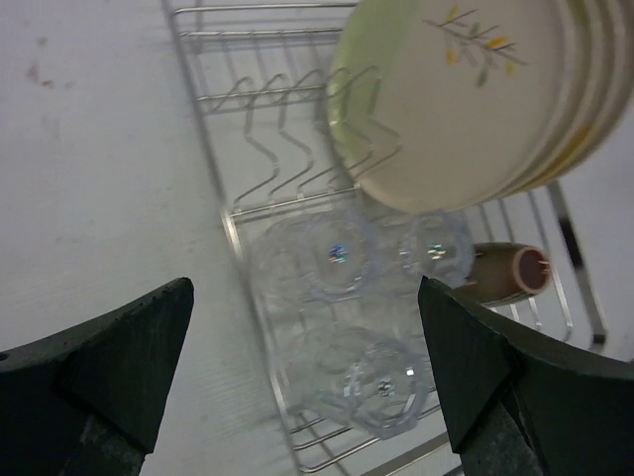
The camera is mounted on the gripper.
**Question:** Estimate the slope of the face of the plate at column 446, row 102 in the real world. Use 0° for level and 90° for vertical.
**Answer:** 65°

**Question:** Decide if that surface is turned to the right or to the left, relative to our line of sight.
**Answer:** to the left

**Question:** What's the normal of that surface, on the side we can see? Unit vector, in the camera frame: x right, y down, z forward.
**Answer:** [-0.67, 0.17, -0.73]

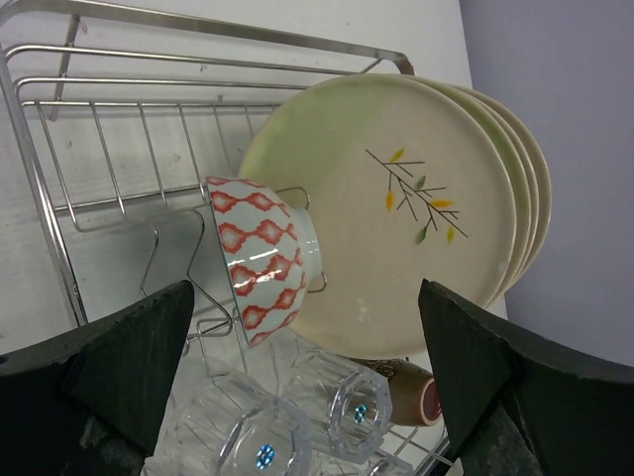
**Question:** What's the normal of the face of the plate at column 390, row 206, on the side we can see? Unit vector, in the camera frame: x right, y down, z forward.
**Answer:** [-0.34, 0.21, -0.92]

